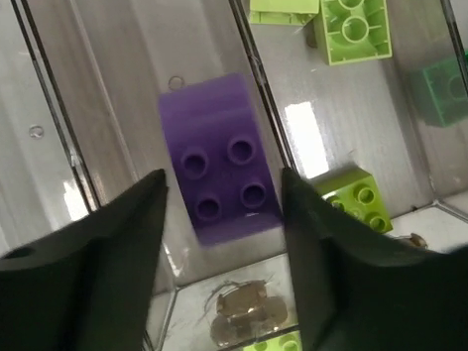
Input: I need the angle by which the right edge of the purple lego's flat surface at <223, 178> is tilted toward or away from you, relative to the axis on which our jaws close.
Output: 2° away
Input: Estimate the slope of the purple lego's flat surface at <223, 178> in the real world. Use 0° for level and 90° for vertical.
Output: 2°
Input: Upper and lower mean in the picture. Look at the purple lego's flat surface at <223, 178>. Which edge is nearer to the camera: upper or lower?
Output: upper
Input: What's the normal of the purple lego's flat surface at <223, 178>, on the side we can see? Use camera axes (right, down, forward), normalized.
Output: [0.03, 0.22, -0.98]
